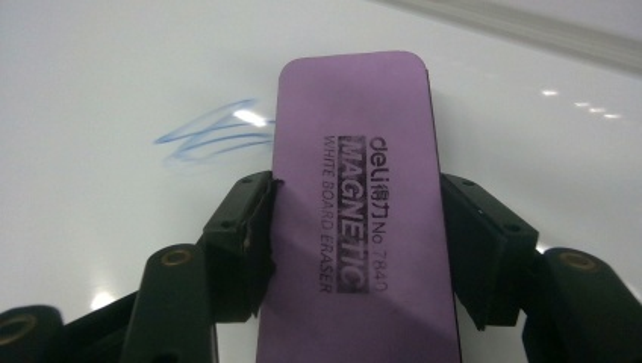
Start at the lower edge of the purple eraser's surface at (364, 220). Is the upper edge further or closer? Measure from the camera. Further
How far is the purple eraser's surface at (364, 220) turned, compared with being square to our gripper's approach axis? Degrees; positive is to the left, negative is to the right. 9
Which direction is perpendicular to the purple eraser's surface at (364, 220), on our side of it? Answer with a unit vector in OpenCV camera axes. [-0.12, -0.30, -0.95]
